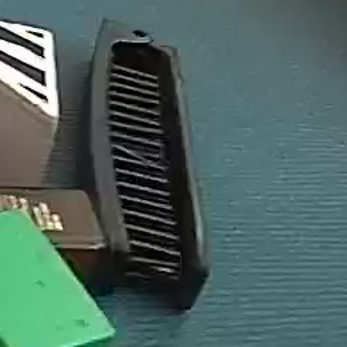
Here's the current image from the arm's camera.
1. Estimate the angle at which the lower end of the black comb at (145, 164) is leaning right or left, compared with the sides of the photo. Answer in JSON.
{"direction": "right", "degrees": 7}
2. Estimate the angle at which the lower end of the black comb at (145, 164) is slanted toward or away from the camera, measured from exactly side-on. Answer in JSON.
{"direction": "toward", "degrees": 53}
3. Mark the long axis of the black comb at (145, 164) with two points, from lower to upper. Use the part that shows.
(161, 311) and (123, 19)
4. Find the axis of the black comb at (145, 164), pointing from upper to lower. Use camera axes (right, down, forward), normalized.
[0.09, 0.63, -0.77]
